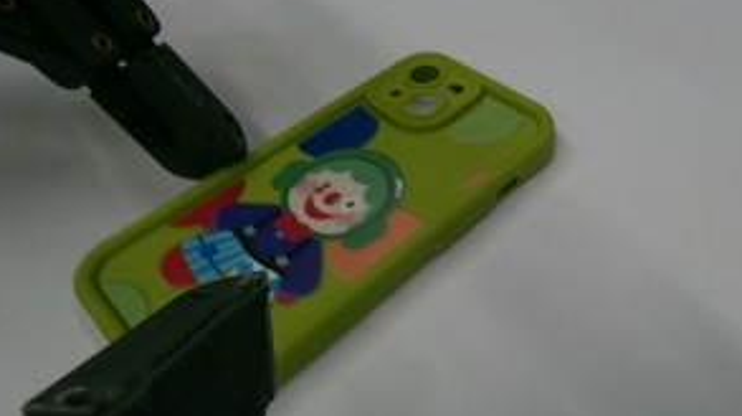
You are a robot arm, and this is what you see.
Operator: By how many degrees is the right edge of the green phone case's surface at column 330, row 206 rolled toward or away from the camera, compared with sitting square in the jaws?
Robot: 2 degrees toward
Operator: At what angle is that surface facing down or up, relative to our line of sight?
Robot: 42 degrees up
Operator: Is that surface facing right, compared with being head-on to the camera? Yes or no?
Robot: No
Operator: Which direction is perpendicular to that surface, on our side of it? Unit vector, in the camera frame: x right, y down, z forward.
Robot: [-0.19, -0.65, -0.73]
